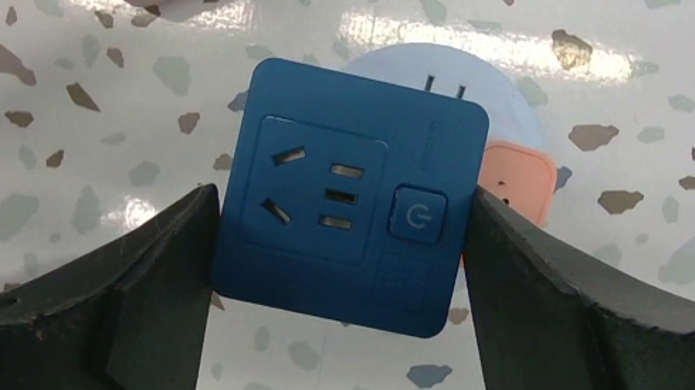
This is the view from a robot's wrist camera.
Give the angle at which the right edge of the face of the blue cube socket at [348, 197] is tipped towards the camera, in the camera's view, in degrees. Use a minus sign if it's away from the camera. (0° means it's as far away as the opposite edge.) -1
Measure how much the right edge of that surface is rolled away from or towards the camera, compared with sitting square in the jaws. 1 degree away from the camera
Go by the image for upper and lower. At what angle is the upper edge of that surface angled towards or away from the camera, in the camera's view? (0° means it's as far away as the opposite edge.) 6 degrees towards the camera
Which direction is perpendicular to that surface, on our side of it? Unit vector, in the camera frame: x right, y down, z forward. x=0.02, y=0.10, z=-0.99
